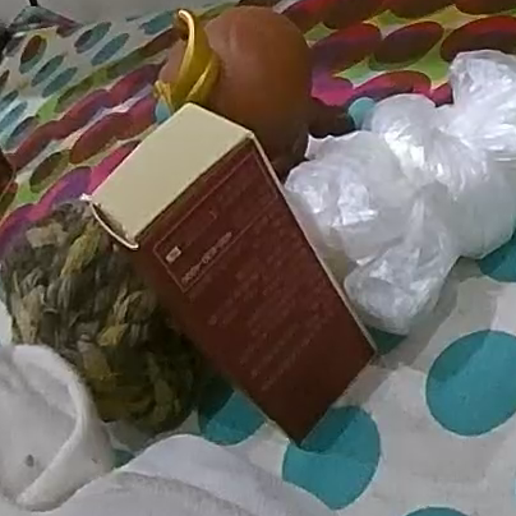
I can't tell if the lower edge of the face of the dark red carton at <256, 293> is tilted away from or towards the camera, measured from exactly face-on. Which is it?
Away
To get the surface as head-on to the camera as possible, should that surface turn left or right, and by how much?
Turn it 32° left
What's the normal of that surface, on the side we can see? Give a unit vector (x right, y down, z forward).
[0.48, 0.34, -0.80]
